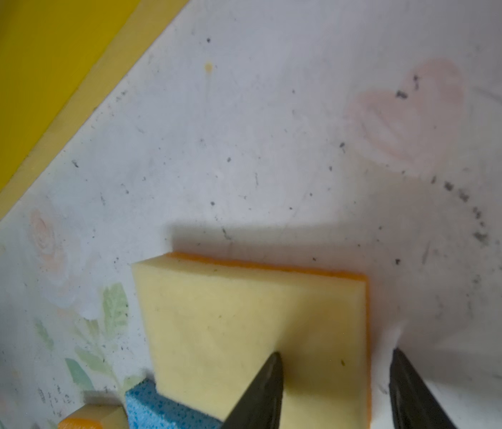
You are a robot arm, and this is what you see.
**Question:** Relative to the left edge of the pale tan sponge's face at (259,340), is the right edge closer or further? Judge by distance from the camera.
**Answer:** closer

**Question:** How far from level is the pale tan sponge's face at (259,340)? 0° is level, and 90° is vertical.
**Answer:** 2°

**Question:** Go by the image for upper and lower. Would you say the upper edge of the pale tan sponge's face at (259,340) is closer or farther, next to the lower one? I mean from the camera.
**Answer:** closer

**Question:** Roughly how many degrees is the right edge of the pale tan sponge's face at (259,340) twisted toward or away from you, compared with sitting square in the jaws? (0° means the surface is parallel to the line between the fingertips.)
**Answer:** 21° toward

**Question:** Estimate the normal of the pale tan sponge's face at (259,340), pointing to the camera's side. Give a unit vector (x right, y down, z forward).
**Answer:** x=-0.64, y=0.15, z=-0.75

